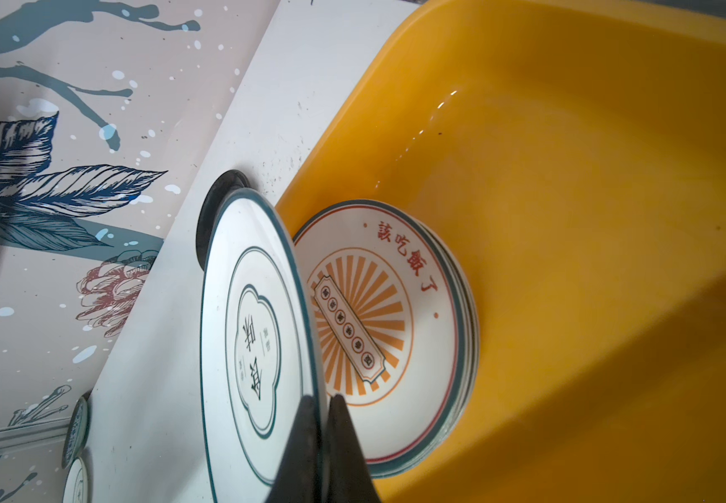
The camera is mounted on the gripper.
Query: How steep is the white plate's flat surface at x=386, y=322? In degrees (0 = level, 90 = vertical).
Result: 5 degrees
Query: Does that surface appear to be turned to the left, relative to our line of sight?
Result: yes
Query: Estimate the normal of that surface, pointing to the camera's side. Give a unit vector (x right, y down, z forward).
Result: x=-0.59, y=-0.12, z=-0.80
